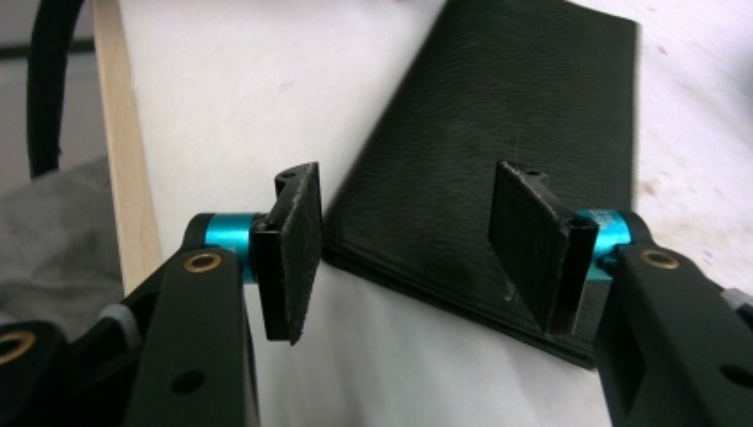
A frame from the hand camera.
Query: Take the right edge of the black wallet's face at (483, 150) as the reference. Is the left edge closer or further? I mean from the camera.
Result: Closer.
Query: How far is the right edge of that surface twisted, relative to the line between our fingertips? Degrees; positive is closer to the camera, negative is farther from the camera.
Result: -6
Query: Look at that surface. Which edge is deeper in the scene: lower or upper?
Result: The upper edge.
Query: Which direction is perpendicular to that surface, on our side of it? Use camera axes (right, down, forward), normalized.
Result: x=0.12, y=-0.53, z=-0.84
